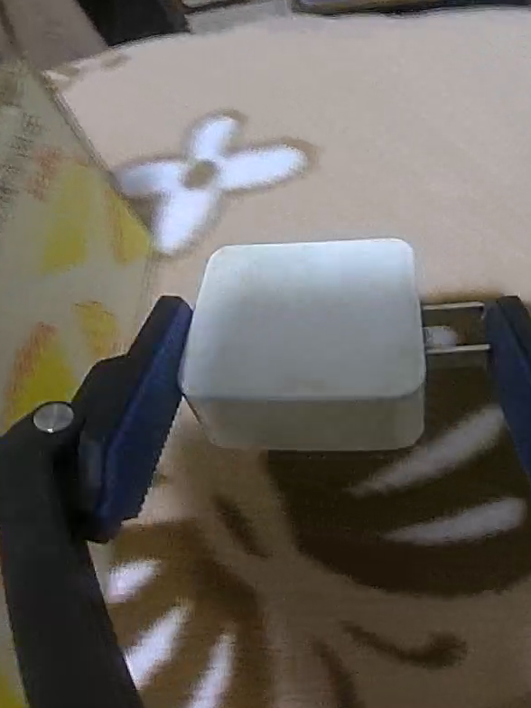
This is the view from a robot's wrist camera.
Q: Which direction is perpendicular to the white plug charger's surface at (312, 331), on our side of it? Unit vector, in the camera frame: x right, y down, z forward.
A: (-0.18, -0.47, -0.86)
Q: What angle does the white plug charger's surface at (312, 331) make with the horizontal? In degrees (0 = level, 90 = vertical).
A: 8°
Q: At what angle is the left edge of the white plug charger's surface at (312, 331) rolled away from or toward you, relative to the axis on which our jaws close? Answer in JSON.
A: {"direction": "away", "degrees": 5}
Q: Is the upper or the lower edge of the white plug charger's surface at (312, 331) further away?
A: upper
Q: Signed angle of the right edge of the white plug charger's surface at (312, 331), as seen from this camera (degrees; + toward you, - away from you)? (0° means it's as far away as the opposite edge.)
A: 8
